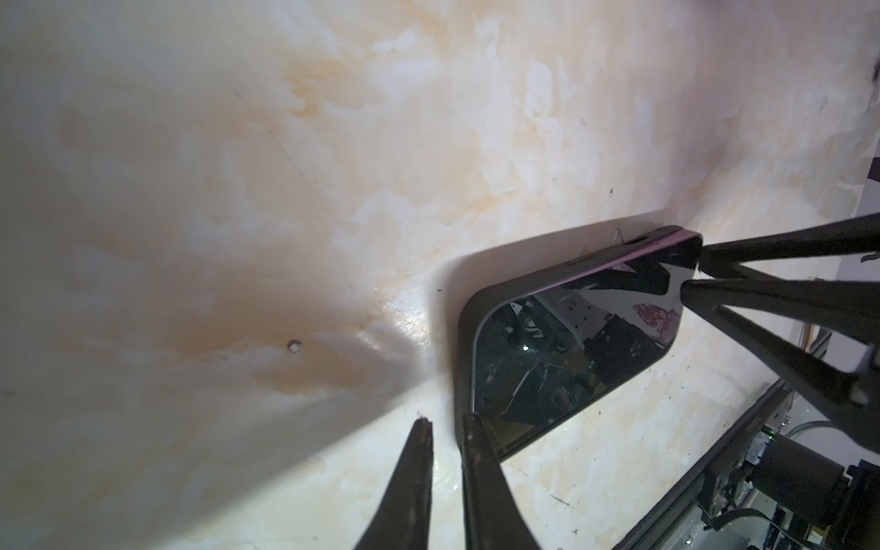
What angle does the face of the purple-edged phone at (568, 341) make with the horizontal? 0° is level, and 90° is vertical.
2 degrees.
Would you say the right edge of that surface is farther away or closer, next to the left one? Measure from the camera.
Farther away.
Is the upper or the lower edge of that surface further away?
Lower.
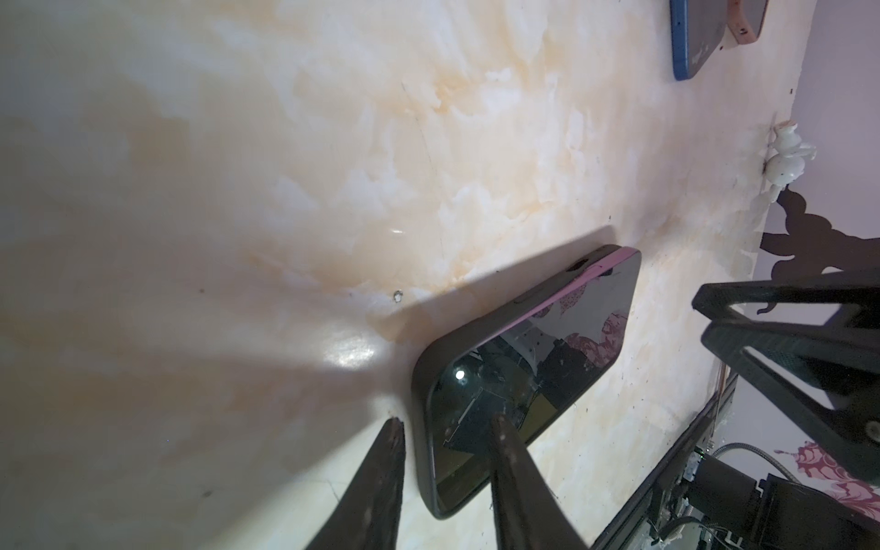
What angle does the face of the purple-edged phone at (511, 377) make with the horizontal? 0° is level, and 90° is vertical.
2 degrees.
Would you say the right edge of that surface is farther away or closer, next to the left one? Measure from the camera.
Farther away.
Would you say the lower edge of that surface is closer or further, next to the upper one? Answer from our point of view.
Further.
